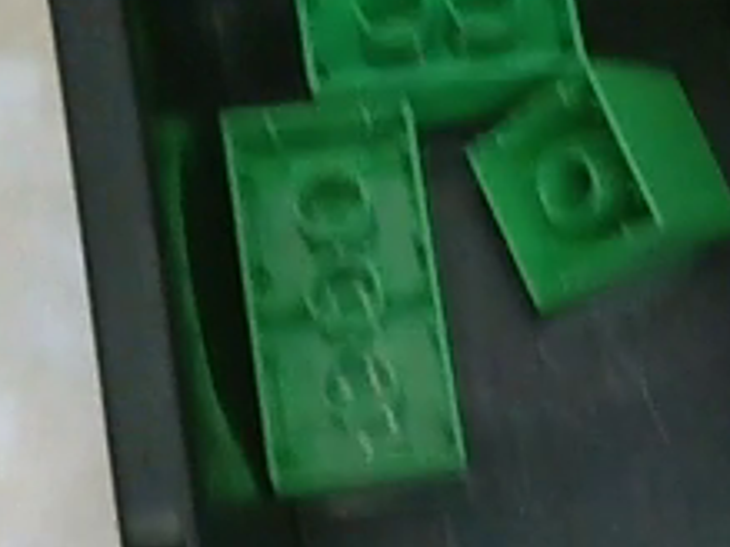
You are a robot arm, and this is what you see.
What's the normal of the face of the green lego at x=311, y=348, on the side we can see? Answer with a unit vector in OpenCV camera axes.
[-0.02, -0.31, -0.95]
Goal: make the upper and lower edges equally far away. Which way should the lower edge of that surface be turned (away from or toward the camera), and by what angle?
Turn it 15° away from the camera.
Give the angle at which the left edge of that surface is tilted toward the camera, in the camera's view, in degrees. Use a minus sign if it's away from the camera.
-3
